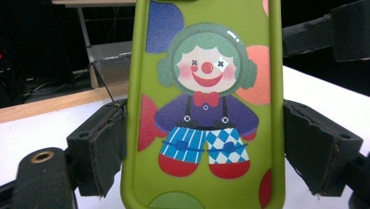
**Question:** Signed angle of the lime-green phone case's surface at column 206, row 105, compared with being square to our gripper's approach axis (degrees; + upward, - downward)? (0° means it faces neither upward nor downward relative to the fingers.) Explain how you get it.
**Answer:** Normal (right, down, forward): [-0.01, -0.14, -0.99]
Fingers: [0.00, -0.30, 0.95]
Result: 25

